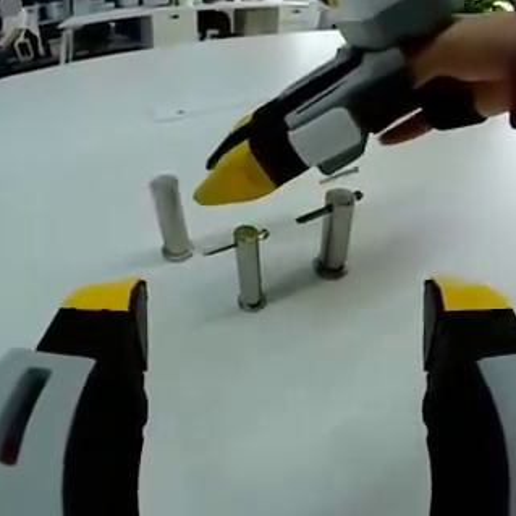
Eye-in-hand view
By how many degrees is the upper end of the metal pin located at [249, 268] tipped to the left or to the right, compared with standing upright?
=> 1° to the left
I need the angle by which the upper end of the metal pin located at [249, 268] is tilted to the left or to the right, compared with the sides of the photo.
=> 5° to the left
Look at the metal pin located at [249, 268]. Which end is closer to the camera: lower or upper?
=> The upper end
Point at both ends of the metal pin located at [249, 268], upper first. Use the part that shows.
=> [245, 225] and [252, 311]
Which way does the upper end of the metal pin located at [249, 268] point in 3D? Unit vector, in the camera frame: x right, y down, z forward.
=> (-0.03, -0.70, -0.71)
